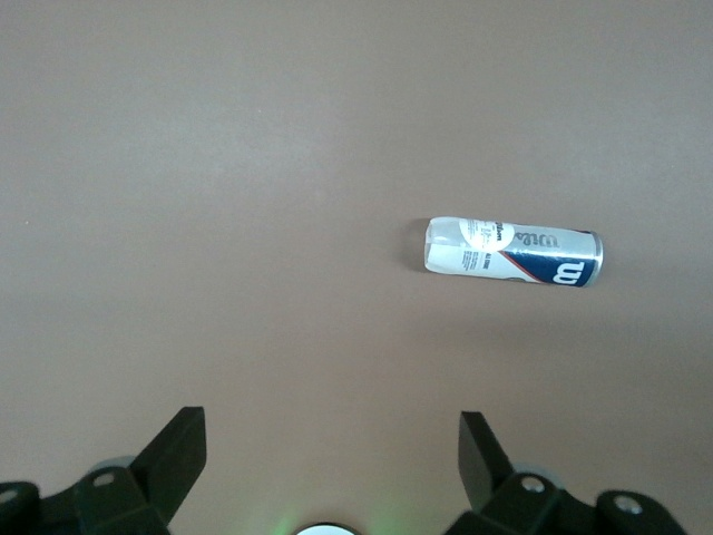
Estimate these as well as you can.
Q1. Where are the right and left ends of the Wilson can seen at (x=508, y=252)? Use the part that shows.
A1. (x=601, y=265) and (x=425, y=240)

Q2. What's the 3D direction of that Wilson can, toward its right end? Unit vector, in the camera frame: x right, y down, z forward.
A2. x=0.99, y=0.14, z=-0.04

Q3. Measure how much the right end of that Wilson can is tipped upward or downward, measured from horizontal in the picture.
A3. Downward by 8°

